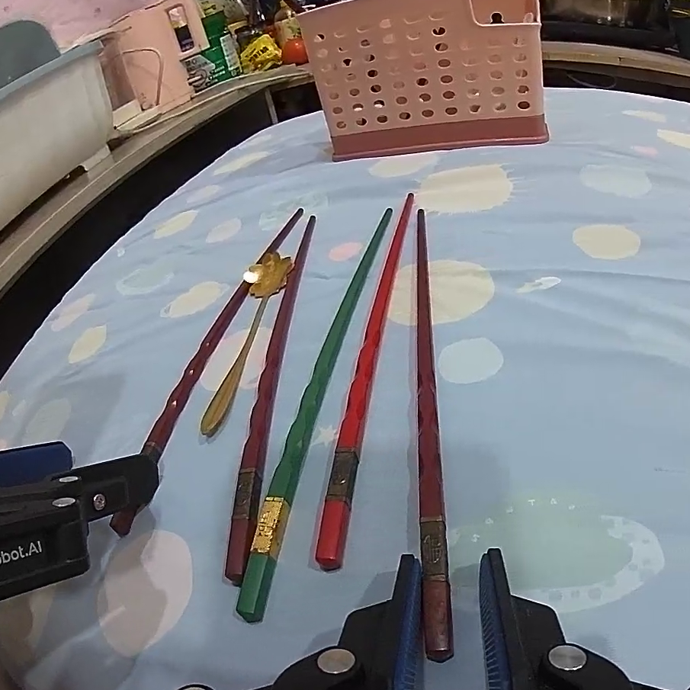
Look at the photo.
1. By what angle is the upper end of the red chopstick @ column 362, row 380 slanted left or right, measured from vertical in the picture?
13° right
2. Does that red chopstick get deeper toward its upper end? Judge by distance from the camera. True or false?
true
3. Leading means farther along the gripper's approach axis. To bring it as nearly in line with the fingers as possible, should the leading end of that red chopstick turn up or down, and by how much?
turn it 40° down
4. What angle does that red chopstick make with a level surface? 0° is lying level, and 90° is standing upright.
1°
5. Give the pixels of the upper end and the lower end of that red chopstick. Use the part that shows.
column 410, row 193 and column 326, row 570
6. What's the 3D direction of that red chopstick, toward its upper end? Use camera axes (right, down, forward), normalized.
x=0.19, y=-0.66, z=0.72
